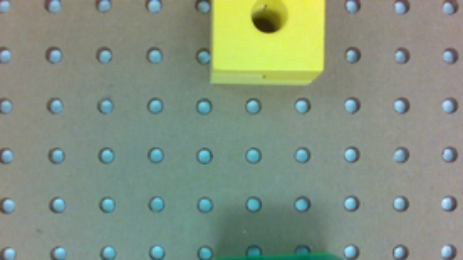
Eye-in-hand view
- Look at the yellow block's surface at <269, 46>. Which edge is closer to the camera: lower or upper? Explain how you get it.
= Normal (right, down, forward): x=0.08, y=-0.11, z=-0.99
Result: The lower edge
